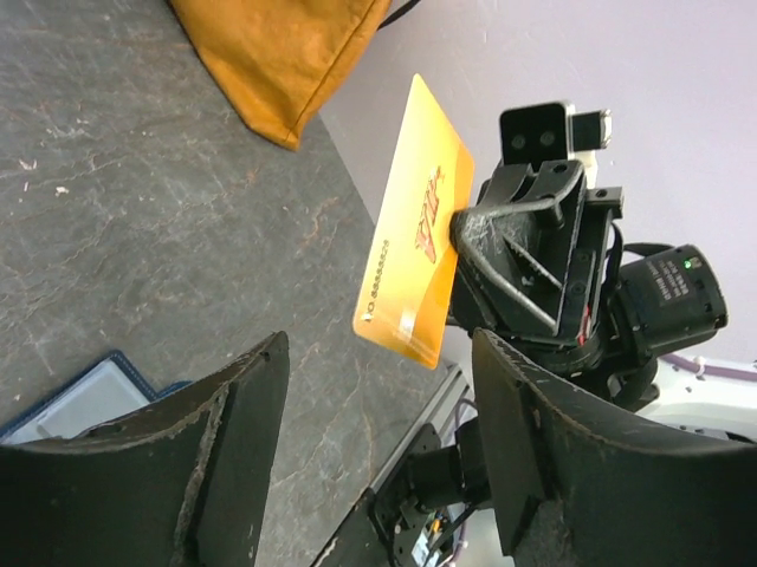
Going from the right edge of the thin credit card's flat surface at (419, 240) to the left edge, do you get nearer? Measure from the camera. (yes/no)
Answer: Yes.
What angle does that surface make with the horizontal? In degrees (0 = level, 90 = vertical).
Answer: 27°.
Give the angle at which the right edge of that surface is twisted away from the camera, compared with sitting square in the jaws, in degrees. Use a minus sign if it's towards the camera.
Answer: 56
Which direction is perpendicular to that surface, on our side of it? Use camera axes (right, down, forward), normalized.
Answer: (0.82, 0.03, -0.57)
